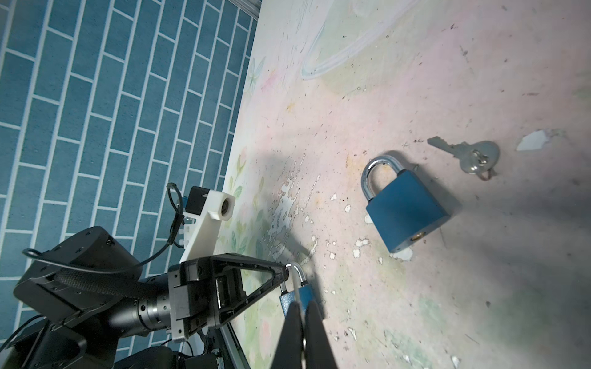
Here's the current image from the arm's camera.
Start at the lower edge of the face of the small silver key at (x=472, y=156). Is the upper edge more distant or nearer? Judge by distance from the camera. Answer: More distant.
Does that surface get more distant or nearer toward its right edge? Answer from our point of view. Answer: Nearer.
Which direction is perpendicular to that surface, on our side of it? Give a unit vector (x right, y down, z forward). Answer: (-0.81, -0.20, -0.55)
